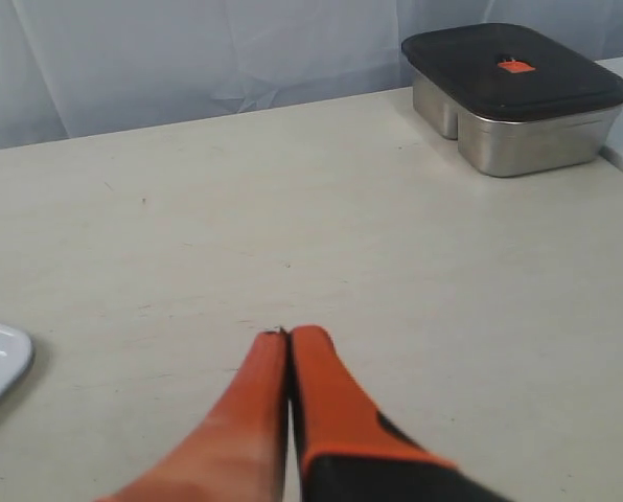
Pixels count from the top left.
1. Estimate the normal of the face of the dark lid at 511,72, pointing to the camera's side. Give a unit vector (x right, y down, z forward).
[-0.06, -0.77, -0.64]
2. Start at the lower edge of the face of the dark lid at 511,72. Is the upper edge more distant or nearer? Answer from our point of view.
more distant
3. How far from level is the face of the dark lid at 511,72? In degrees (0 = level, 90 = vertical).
1 degree
